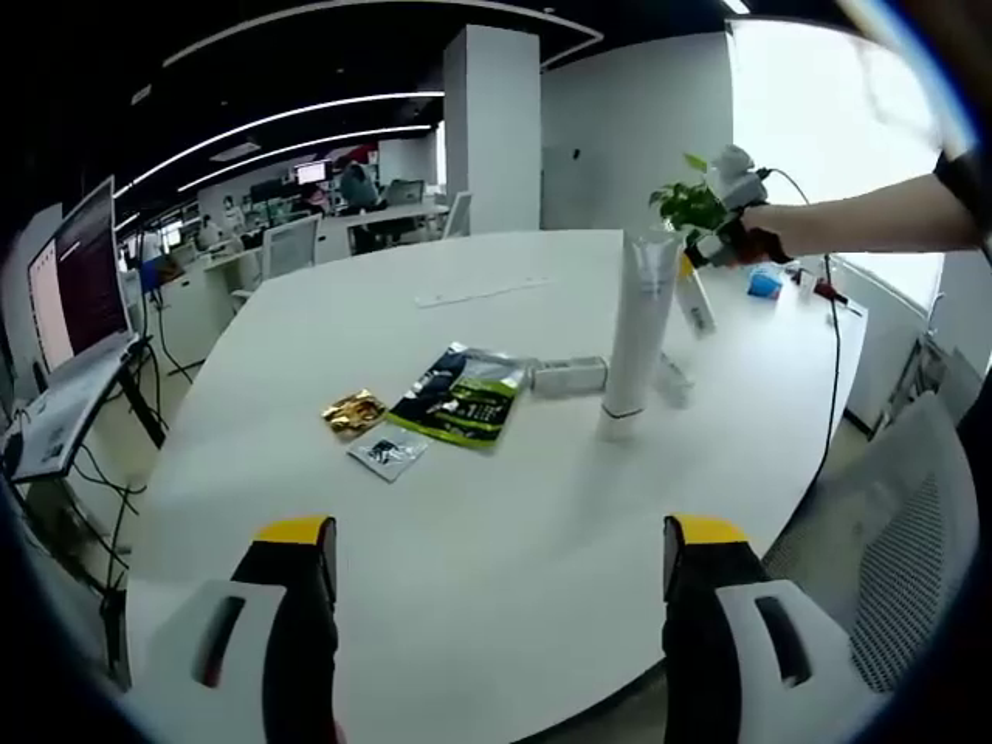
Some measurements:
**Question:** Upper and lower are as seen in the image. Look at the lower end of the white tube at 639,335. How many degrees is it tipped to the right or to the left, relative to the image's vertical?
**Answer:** Left by 11°.

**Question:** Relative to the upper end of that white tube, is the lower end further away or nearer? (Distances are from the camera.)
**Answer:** Further away.

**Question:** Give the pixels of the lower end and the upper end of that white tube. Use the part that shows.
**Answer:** 613,440 and 655,229

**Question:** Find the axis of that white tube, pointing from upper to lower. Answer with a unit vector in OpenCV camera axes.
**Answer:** [0.02, 0.84, 0.55]

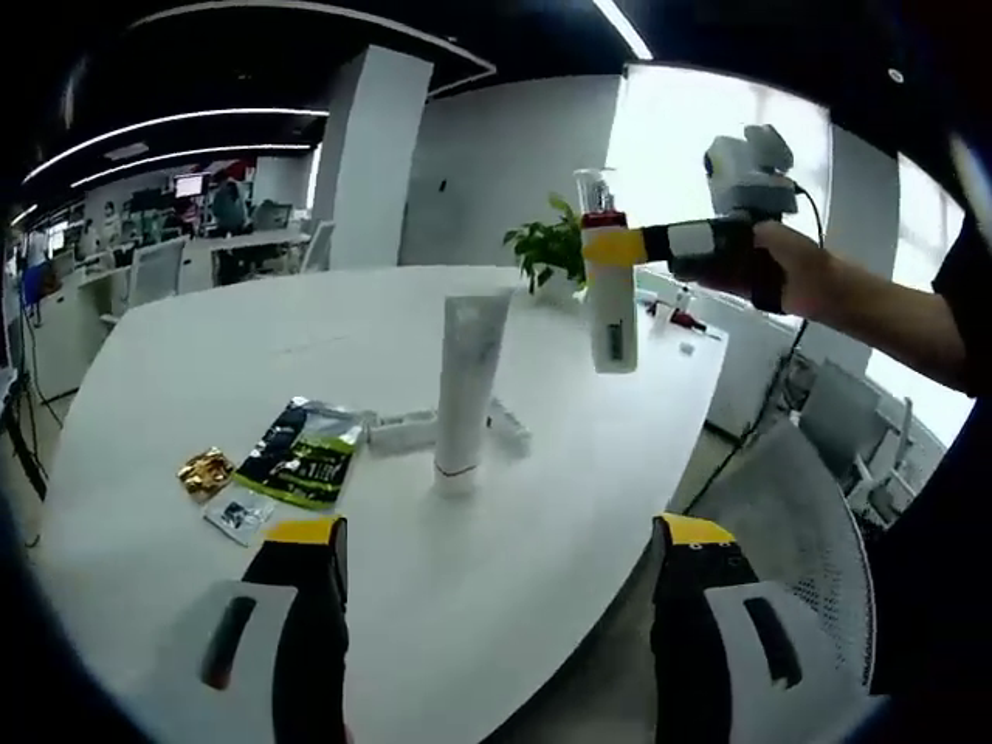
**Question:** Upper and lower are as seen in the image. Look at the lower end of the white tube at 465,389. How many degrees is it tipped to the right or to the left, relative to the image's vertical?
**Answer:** Left by 8°.

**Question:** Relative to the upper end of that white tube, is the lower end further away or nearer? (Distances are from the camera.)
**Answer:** Further away.

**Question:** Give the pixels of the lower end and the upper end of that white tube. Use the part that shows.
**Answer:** 452,493 and 481,285

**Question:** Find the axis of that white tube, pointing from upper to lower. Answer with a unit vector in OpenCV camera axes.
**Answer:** [-0.17, 0.89, 0.43]

